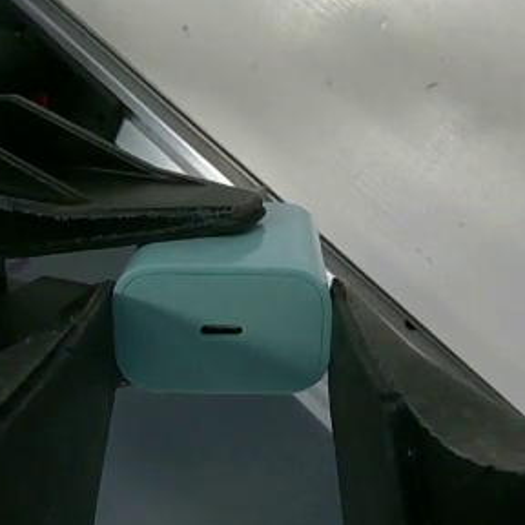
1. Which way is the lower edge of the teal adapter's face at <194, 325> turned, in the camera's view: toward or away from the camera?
away from the camera
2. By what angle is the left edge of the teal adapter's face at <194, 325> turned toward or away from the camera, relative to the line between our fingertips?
away from the camera by 4°
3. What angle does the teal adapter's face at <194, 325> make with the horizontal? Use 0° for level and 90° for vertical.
30°
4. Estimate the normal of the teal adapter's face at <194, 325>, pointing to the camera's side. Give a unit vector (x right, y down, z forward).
(-0.06, 0.38, -0.92)
